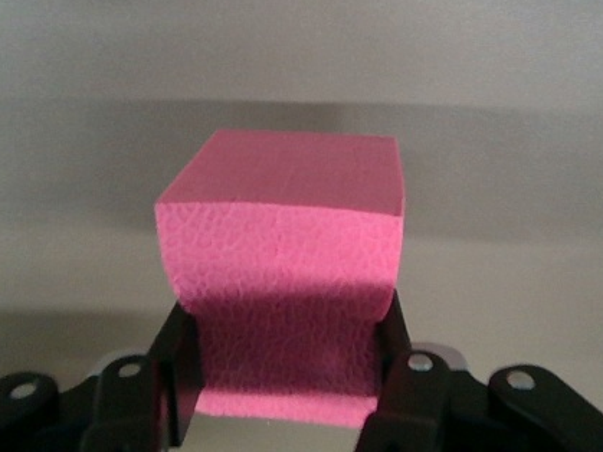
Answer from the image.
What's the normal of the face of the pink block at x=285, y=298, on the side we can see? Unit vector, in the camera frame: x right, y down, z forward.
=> (-0.15, 0.47, -0.87)
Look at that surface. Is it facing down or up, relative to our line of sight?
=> down
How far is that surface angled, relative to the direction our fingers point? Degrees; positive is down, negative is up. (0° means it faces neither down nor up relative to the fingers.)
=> 10
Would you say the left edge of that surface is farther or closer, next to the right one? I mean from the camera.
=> farther
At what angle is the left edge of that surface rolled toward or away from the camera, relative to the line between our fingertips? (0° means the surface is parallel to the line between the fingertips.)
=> away by 7°
